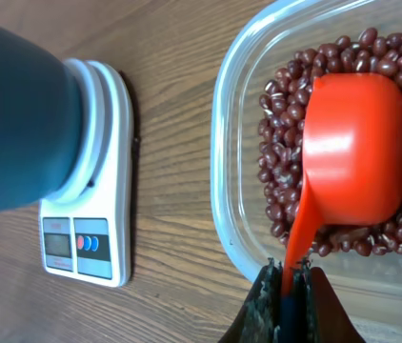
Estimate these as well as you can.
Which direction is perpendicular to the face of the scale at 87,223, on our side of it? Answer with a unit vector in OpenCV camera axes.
x=-0.75, y=0.02, z=-0.66

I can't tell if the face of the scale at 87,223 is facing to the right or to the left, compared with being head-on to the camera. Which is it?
to the left

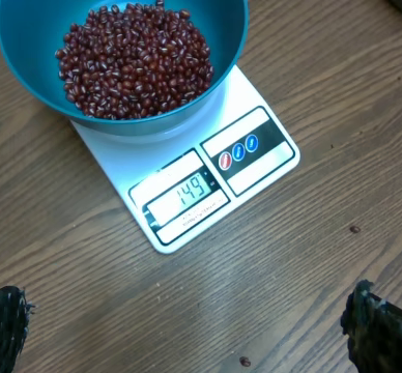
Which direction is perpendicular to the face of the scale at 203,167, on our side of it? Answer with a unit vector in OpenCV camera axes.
x=0.12, y=-0.16, z=-0.98

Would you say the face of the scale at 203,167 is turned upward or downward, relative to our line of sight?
upward

